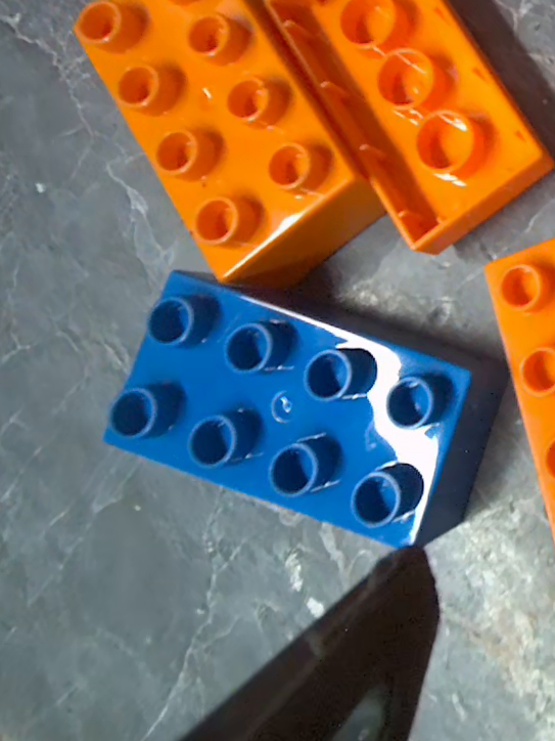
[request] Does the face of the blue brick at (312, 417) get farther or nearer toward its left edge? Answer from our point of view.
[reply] farther
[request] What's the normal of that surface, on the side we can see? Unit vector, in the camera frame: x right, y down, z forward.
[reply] (-0.56, -0.02, -0.83)
